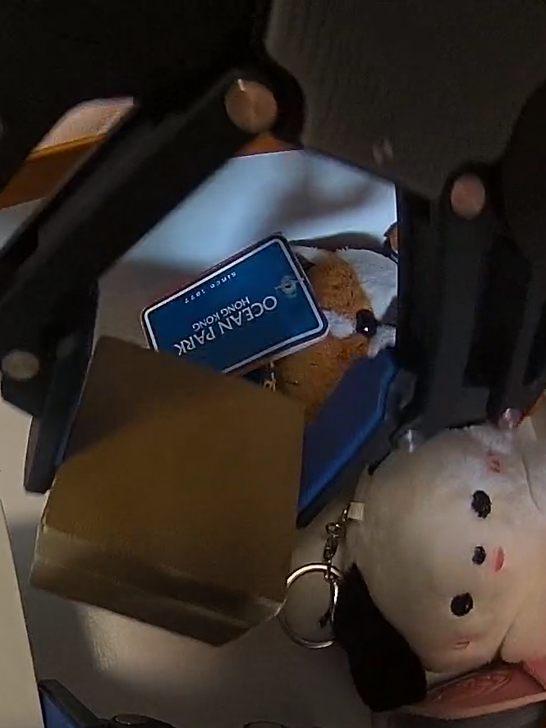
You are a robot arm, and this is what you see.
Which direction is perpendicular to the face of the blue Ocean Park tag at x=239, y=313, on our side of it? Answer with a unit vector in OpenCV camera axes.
[-0.19, -0.23, -0.95]
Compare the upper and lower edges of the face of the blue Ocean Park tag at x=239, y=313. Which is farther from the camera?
the upper edge
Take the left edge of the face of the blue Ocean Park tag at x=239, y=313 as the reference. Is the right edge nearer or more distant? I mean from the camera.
nearer
